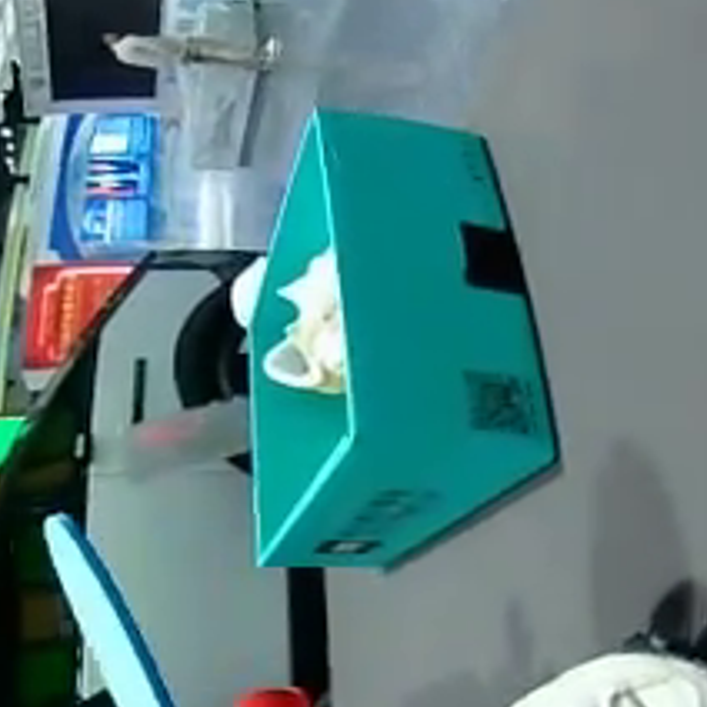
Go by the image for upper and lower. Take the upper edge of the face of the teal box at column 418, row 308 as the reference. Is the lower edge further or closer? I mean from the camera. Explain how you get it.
Normal (right, down, forward): [0.29, -0.48, -0.83]
Result: closer
